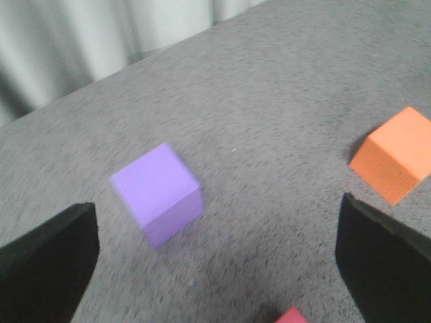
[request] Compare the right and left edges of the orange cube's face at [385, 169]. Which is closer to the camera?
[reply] right
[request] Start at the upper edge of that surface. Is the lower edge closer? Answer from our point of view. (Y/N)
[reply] N
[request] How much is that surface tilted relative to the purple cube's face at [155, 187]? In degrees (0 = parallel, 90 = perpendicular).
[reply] 88 degrees
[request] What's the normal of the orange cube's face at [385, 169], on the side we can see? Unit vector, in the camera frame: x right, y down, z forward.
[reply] [-0.82, 0.51, -0.27]
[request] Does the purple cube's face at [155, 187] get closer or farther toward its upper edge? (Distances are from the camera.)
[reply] farther
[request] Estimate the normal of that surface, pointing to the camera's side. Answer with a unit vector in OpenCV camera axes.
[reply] [-0.06, -0.50, -0.86]
